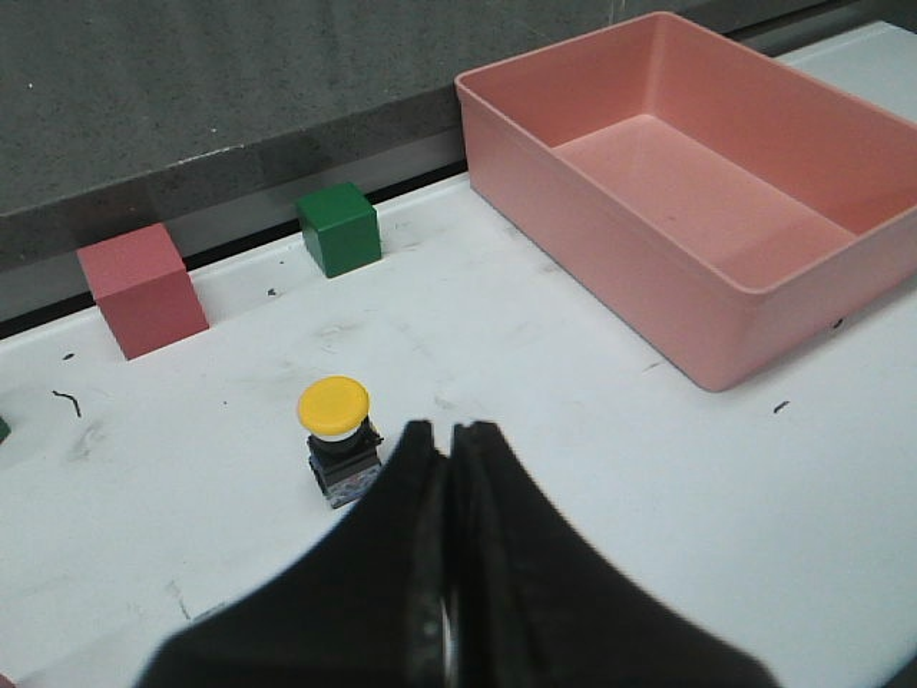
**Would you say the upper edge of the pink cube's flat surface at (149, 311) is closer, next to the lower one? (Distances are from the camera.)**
Yes.

